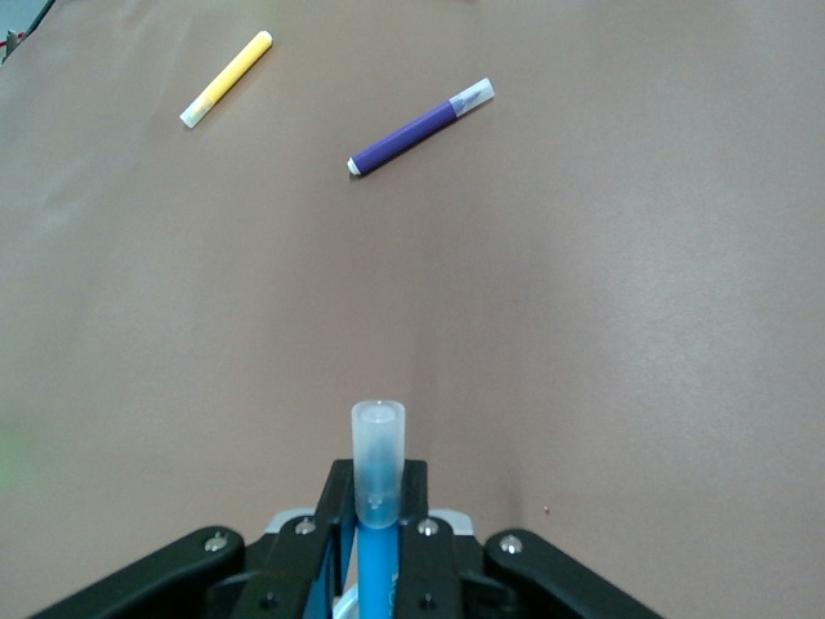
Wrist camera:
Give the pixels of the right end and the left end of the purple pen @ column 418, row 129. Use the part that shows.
column 491, row 85 and column 350, row 171
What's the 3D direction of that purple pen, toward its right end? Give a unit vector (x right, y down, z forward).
(0.86, -0.50, -0.06)
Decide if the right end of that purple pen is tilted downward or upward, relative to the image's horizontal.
Up
